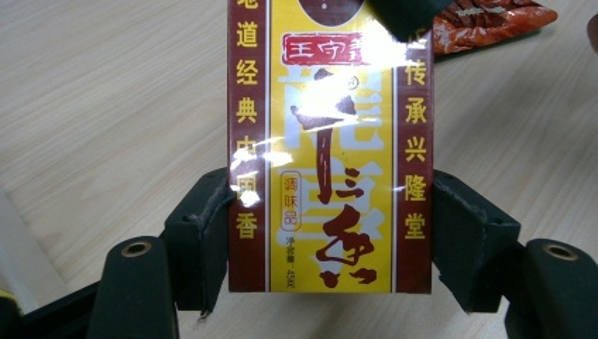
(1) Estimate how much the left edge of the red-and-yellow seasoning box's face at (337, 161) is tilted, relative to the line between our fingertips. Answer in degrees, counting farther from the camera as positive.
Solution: 3
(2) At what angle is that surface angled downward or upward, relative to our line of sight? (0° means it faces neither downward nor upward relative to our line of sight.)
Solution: 5° up
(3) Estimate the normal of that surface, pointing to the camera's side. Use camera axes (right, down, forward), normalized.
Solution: [-0.05, -0.06, -1.00]
